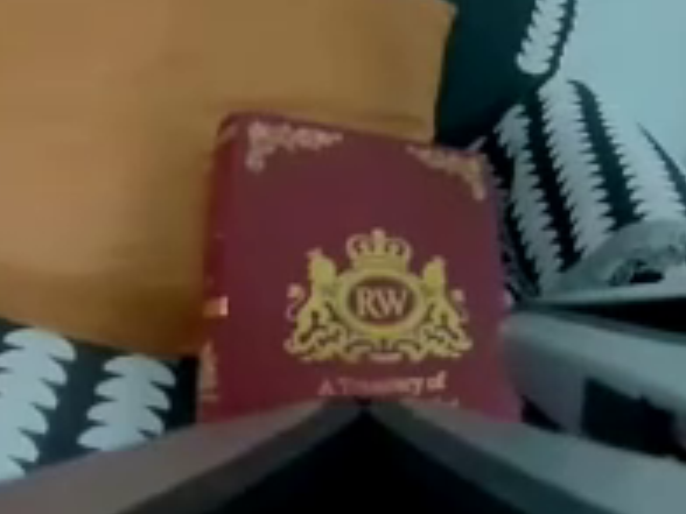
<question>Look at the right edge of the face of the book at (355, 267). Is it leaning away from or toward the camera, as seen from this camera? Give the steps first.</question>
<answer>Normal (right, down, forward): x=0.33, y=-0.16, z=-0.93
Result: Away</answer>
